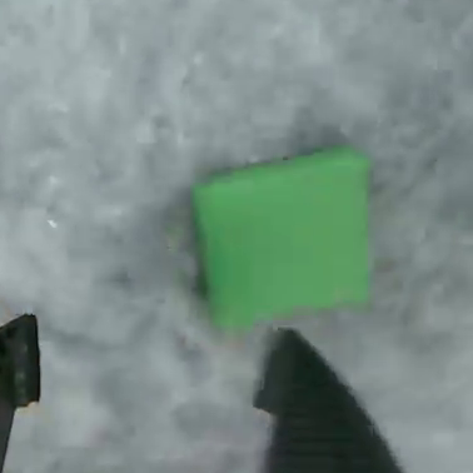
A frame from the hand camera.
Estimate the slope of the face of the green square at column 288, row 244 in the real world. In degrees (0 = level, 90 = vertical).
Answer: 3°.
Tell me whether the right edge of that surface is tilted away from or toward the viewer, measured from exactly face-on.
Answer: Away from the viewer.
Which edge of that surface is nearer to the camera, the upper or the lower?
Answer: The upper edge.
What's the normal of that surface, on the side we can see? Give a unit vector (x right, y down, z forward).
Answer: [0.22, 0.34, -0.91]
